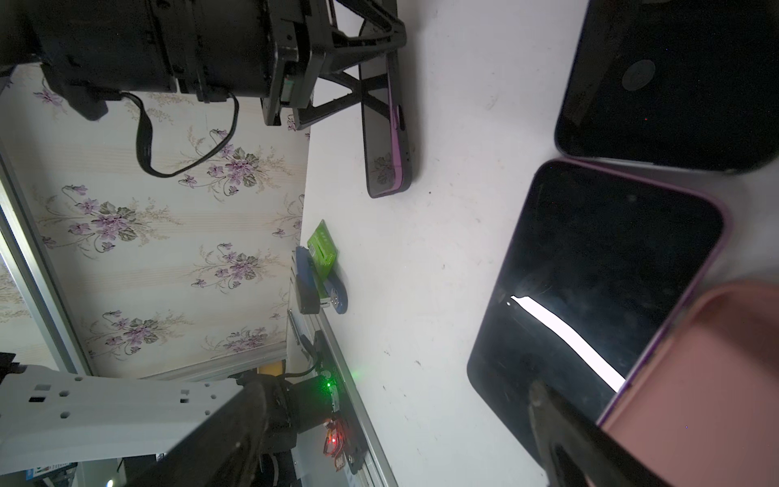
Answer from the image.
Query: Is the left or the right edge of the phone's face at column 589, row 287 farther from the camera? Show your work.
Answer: Normal (right, down, forward): x=-0.84, y=0.07, z=-0.53
Result: left
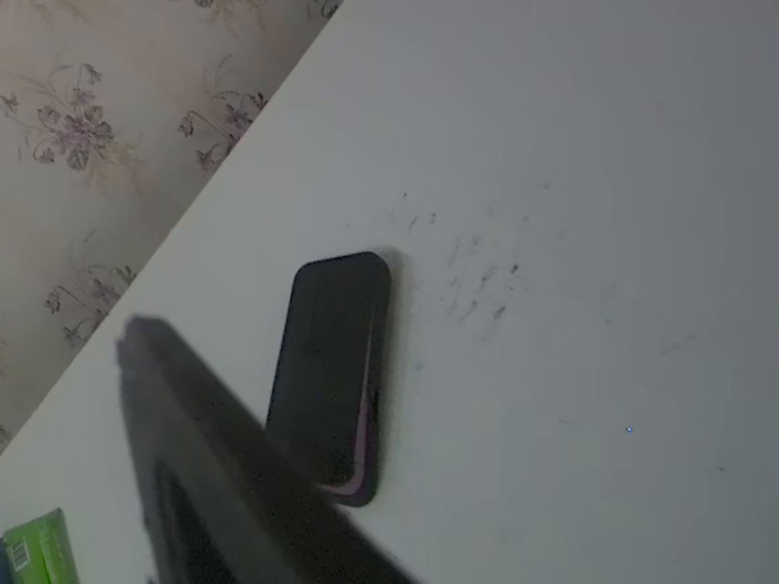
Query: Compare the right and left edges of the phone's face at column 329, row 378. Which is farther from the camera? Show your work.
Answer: Normal (right, down, forward): x=-0.55, y=-0.51, z=-0.66
Result: left
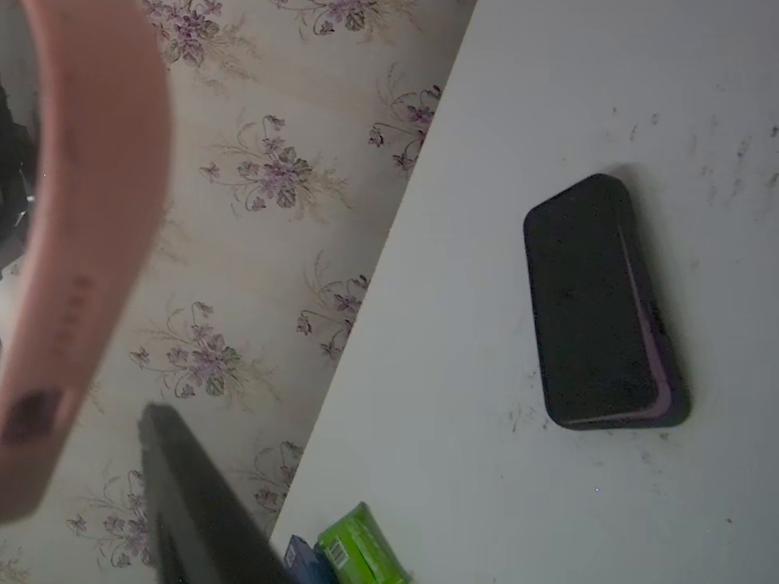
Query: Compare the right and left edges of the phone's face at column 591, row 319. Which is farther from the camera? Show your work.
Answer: Normal (right, down, forward): x=-0.80, y=-0.31, z=-0.51
Result: left
